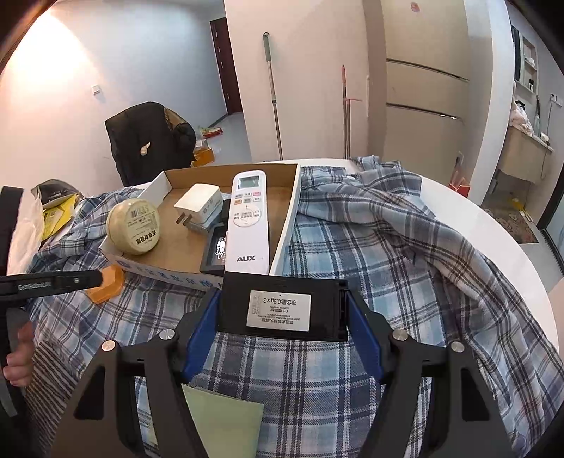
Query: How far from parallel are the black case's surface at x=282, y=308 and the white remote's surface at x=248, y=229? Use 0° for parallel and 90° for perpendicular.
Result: 7 degrees
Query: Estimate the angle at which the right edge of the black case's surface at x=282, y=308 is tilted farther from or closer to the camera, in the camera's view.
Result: 2 degrees closer to the camera
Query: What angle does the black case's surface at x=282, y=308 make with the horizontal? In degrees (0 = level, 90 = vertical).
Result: 17 degrees
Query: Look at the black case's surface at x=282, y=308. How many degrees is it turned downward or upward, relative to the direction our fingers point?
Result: 42 degrees upward
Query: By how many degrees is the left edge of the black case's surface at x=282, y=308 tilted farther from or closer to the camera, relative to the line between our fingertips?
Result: 3 degrees farther from the camera
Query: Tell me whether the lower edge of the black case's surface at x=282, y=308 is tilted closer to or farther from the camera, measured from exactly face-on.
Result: closer to the camera
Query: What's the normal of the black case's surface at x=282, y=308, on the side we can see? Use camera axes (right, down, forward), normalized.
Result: [-0.04, -0.49, -0.87]
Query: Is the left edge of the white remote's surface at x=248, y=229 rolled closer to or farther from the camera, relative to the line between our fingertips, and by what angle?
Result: 6 degrees farther from the camera
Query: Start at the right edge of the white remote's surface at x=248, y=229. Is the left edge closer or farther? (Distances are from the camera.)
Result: farther
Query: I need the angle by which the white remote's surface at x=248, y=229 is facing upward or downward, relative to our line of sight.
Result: 37 degrees upward
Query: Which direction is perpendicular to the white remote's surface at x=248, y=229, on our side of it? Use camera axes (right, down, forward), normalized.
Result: [-0.09, -0.58, -0.81]
